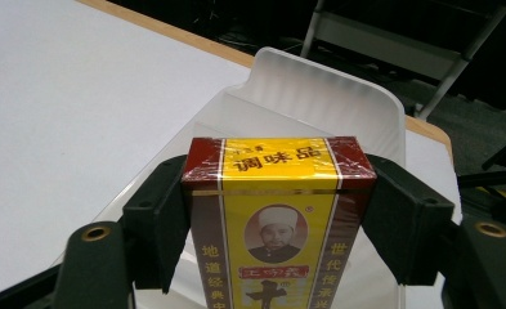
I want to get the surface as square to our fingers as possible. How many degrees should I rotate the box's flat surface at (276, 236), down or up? turn it 13 deg up
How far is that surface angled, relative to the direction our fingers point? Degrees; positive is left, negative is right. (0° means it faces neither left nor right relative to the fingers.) -1
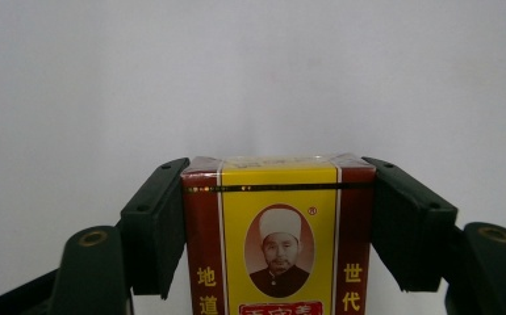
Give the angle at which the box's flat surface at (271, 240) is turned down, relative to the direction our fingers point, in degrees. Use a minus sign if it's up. -6
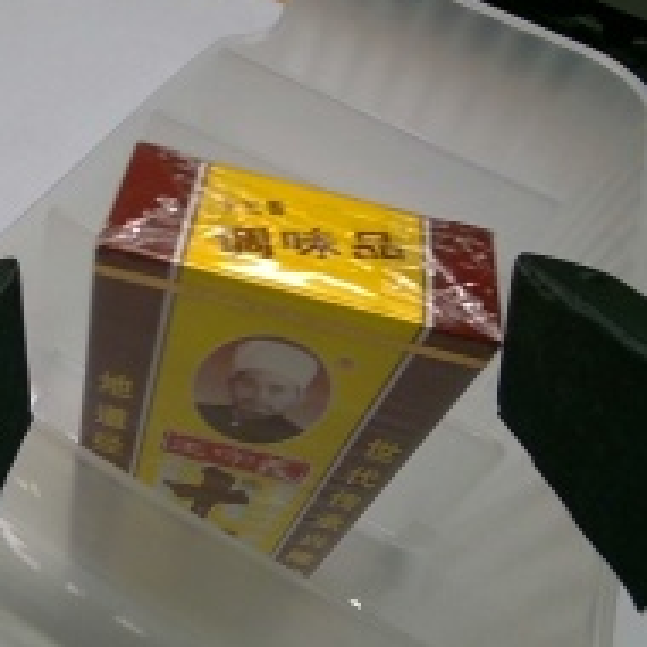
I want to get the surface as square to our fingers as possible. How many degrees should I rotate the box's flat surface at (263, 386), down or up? turn it 29 deg up
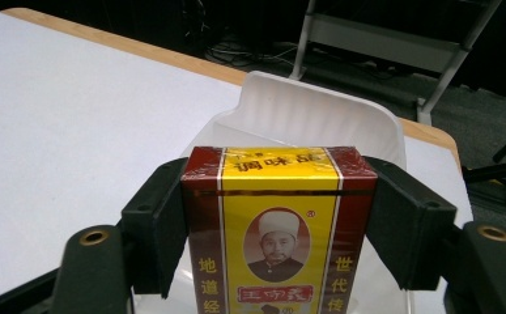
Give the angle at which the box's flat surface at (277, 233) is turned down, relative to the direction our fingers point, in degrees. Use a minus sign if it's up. 5
